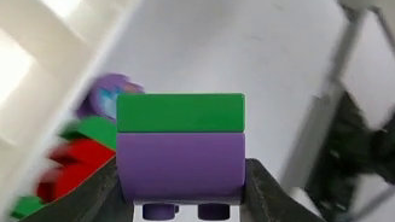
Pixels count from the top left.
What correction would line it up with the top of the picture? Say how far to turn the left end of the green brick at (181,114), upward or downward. Turn it 2 deg up
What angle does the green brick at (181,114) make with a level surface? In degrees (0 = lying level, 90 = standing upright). 48 deg
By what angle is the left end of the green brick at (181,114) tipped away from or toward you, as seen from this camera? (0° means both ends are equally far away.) 4 deg away
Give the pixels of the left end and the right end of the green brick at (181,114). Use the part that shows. (117,115) and (244,112)
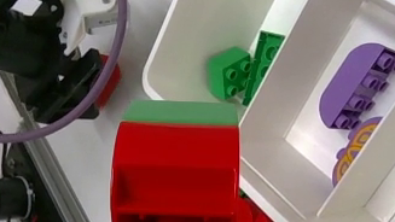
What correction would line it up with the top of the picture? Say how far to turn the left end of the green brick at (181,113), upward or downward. Turn it 4 deg down
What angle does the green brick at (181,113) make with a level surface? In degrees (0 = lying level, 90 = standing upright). 41 deg
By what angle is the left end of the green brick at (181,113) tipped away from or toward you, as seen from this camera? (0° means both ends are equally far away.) 6 deg away
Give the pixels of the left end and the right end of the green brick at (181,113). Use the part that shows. (125,109) and (237,116)
